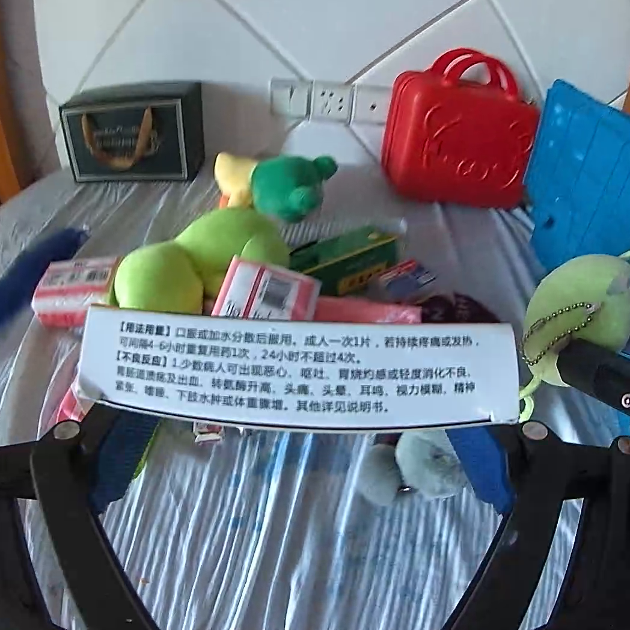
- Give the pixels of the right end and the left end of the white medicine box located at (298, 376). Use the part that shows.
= (518, 375) and (80, 348)
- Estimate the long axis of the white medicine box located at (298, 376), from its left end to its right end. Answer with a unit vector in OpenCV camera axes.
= (1.00, 0.06, 0.02)
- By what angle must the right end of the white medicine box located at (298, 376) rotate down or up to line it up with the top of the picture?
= turn it up by 4 degrees
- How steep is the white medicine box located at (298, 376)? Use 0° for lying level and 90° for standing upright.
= 2 degrees
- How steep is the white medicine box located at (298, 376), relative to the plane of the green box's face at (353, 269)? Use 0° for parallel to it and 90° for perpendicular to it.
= 33 degrees
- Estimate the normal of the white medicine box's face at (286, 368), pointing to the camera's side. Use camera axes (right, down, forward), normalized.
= (0.03, -0.22, -0.98)
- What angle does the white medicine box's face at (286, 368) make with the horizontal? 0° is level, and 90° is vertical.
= 28 degrees
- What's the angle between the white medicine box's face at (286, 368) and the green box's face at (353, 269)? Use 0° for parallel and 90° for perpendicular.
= 47 degrees
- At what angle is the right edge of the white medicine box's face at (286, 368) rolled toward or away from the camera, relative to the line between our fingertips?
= toward by 2 degrees
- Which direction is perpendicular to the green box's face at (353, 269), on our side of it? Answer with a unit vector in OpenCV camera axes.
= (0.55, 0.35, -0.76)
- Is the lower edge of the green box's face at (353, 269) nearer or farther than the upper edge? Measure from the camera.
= farther
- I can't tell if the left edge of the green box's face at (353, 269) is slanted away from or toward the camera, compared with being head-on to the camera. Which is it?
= toward
